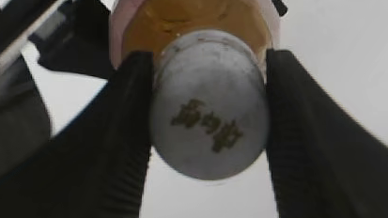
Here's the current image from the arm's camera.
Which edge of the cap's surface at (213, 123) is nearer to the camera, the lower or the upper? the upper edge
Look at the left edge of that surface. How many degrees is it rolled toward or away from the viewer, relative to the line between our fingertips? toward the viewer by 1°
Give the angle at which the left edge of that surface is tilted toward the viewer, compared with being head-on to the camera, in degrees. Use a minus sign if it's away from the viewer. 3
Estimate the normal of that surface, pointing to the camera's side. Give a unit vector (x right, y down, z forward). (0.00, 0.36, -0.93)
